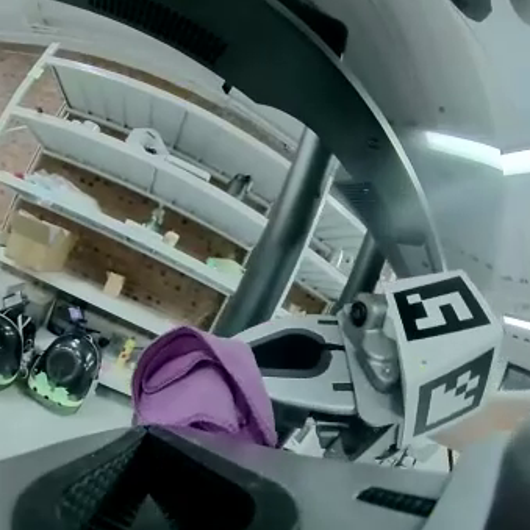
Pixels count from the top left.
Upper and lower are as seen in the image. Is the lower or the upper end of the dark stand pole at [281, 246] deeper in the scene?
the upper end
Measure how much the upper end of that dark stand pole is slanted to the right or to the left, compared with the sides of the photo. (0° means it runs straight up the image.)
22° to the right
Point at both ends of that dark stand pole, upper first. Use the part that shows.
[320, 134] and [234, 343]
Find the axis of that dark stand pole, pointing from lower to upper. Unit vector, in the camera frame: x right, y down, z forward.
x=0.39, y=-0.89, z=0.23
